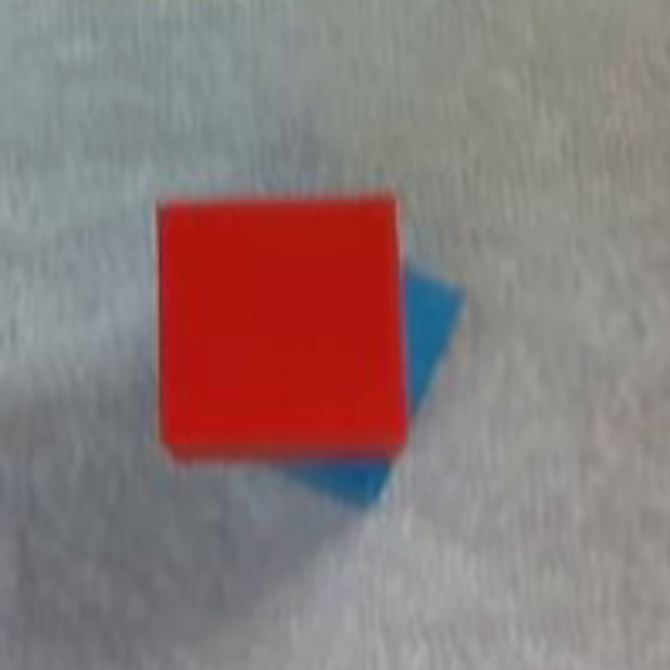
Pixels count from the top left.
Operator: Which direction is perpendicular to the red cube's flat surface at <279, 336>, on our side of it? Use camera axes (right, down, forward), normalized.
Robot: x=-0.01, y=-0.11, z=-0.99
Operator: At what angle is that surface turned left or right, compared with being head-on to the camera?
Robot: 2° left
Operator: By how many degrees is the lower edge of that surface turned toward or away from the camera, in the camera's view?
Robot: 6° toward the camera
